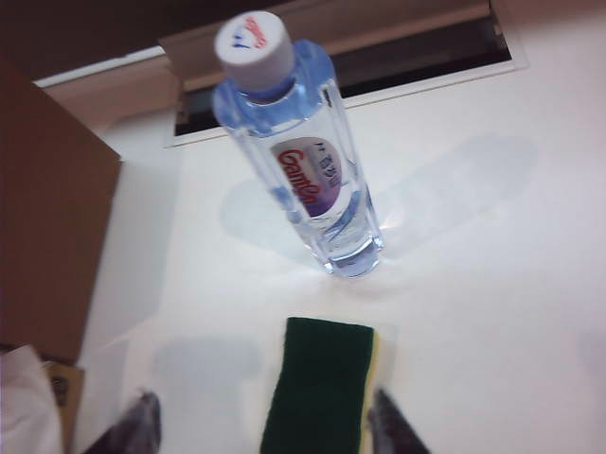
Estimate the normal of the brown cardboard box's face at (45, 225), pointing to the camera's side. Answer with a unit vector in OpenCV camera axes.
(0.96, -0.12, -0.24)
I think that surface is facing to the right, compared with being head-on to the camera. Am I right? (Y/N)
Y
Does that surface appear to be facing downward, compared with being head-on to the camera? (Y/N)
N
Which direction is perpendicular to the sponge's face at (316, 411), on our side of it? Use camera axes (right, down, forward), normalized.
(-0.22, -0.47, -0.85)
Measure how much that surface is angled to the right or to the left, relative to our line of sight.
To the left by 11°.
